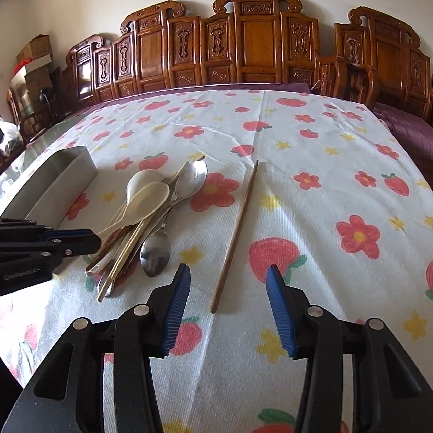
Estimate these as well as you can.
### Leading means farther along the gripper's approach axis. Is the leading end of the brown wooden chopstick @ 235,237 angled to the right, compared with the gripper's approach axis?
Yep.

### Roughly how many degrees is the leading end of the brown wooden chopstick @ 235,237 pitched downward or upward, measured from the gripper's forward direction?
35 degrees up.

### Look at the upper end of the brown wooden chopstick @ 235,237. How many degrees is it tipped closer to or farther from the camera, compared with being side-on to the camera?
40 degrees farther.

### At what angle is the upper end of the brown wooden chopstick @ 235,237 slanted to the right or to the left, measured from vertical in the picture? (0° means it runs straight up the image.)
17 degrees right.

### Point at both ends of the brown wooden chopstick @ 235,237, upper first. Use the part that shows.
257,160 and 211,313

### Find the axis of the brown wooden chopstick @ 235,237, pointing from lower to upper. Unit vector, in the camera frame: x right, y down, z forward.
[0.29, -0.73, 0.61]

